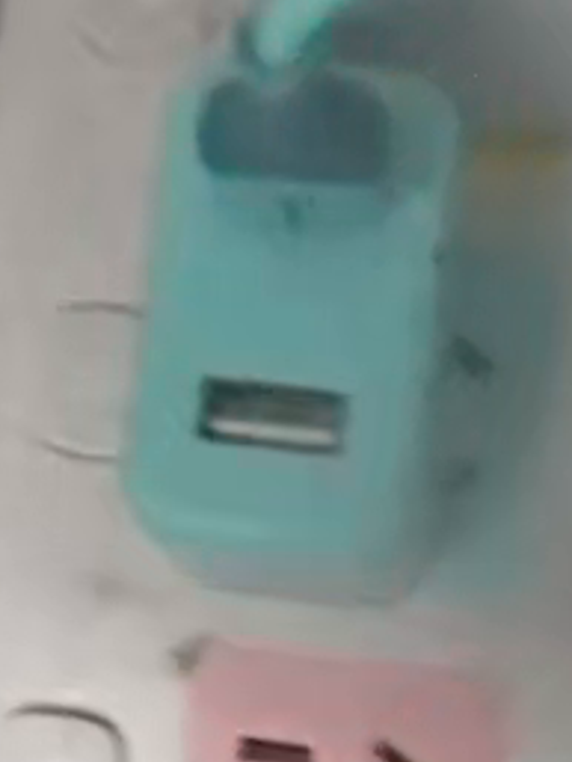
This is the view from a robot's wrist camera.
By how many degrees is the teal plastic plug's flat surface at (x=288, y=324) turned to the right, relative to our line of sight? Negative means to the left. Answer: -5
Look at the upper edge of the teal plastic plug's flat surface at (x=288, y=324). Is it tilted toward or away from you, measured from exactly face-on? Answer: away
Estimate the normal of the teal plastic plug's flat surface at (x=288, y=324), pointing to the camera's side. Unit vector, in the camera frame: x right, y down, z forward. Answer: [-0.09, -0.15, -0.98]
